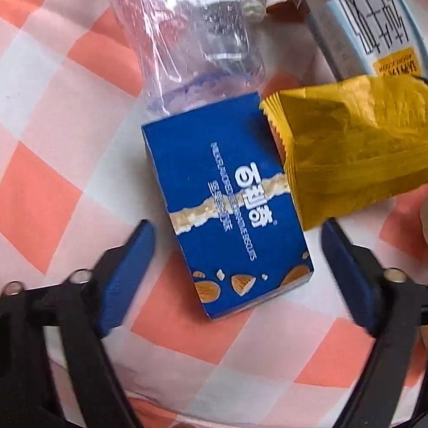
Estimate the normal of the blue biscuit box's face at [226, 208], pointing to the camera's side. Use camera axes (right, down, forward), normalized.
[0.08, 0.13, -0.99]
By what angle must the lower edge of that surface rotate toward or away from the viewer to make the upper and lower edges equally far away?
Turn it 6 degrees toward the viewer.
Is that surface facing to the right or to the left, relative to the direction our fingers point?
Right.
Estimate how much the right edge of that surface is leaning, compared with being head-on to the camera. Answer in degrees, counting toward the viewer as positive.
-7
